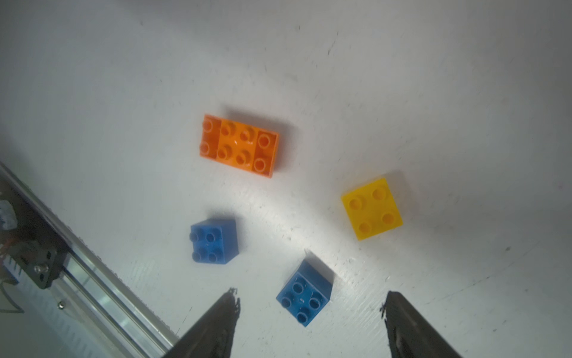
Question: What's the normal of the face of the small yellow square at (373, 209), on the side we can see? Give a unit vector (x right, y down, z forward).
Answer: x=-0.16, y=0.01, z=-0.99

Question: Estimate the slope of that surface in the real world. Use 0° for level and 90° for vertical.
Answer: 11°

